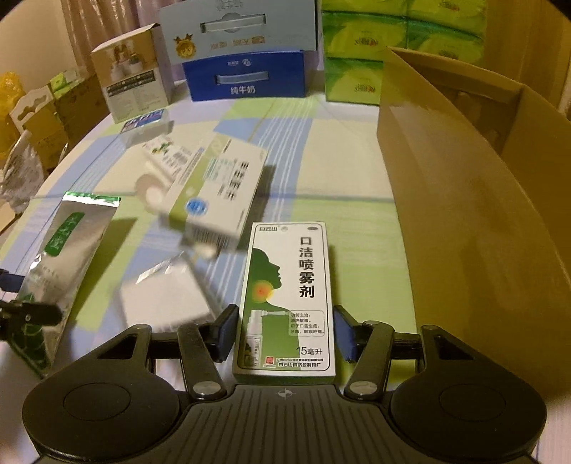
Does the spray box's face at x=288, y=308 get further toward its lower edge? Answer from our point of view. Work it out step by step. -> Normal (right, down, forward): [-0.03, -0.70, -0.72]
Result: Nope
